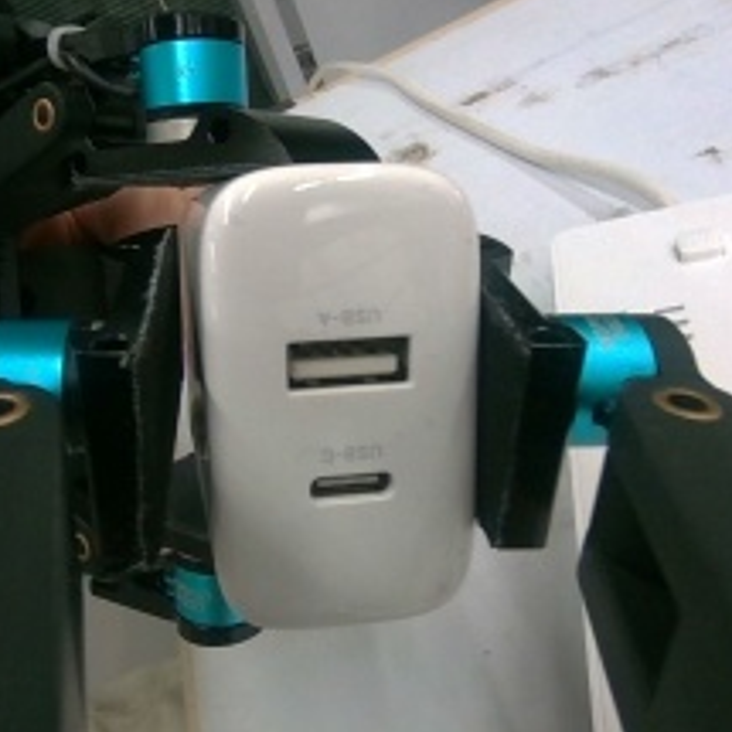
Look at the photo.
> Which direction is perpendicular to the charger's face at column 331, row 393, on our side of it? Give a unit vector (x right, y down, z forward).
[0.24, 0.18, -0.95]
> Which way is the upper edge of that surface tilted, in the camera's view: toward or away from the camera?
toward
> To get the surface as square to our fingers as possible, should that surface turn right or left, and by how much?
turn it 4 degrees left
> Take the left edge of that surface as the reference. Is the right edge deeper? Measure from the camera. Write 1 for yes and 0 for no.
1
